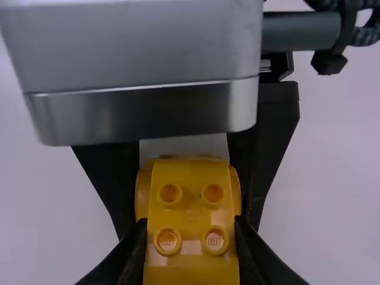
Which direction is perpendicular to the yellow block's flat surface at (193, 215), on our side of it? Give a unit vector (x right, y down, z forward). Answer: x=0.01, y=-0.56, z=-0.83
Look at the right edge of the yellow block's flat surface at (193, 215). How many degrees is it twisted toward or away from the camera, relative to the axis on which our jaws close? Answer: 2 degrees away
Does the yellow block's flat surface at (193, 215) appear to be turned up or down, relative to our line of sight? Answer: up
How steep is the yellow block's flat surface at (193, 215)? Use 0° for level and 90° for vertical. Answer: 1 degree
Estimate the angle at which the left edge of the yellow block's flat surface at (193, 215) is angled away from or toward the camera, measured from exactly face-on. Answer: 2 degrees toward
